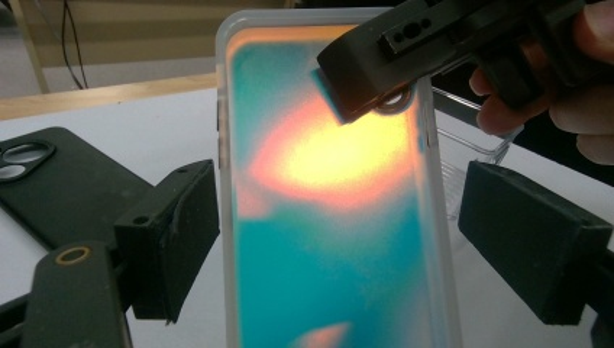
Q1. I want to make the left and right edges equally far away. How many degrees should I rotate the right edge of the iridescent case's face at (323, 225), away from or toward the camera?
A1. turn it toward the camera by 5 degrees

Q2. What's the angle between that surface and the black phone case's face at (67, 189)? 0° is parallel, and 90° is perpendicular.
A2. 41 degrees

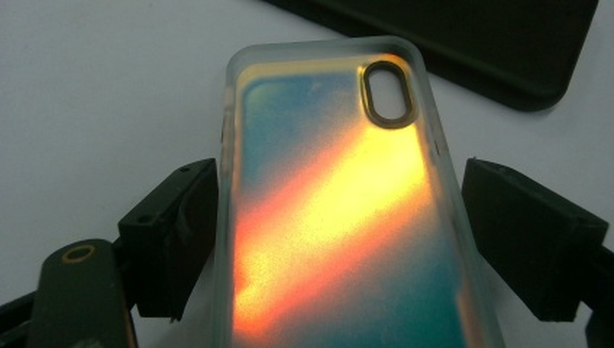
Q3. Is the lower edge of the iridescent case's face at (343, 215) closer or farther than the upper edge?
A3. closer

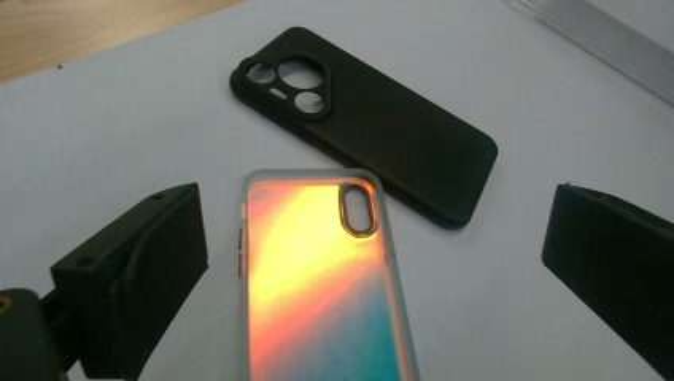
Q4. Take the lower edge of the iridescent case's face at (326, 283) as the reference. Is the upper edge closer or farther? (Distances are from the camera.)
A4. farther

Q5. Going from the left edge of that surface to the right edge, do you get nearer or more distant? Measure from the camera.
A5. more distant

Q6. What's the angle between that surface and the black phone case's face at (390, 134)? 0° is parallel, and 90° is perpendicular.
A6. 1 degree

